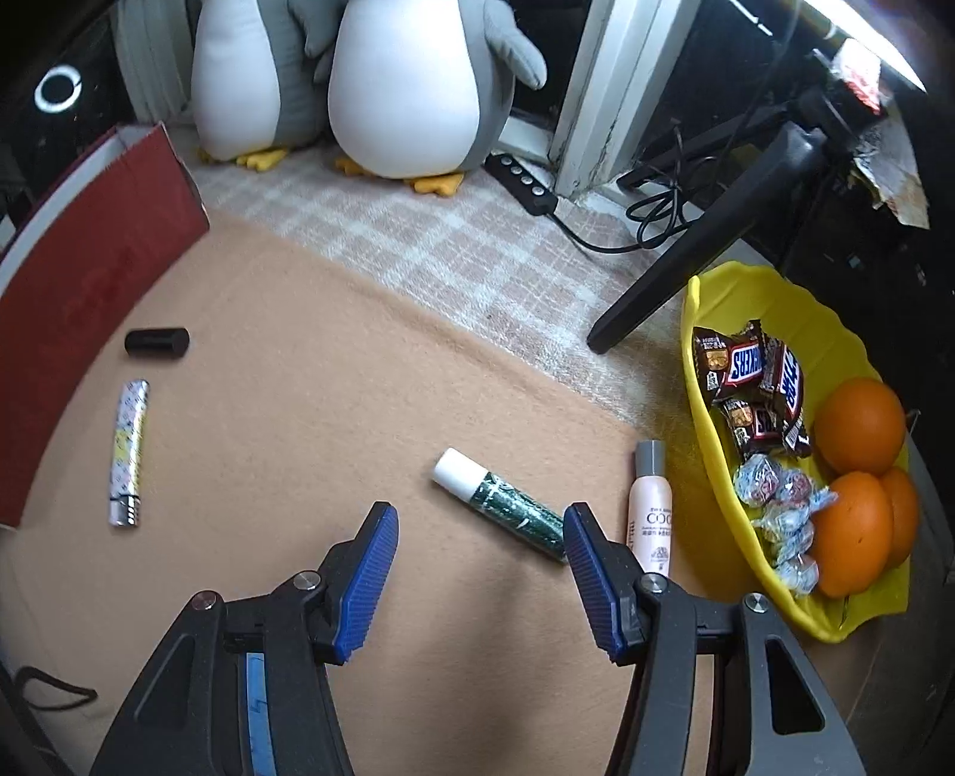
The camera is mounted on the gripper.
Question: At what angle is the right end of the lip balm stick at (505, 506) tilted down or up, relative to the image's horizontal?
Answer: 33° down

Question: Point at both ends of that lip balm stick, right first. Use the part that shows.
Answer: (573, 549) and (438, 461)

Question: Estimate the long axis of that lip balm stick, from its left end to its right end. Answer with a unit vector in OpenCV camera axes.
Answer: [0.83, 0.54, -0.15]

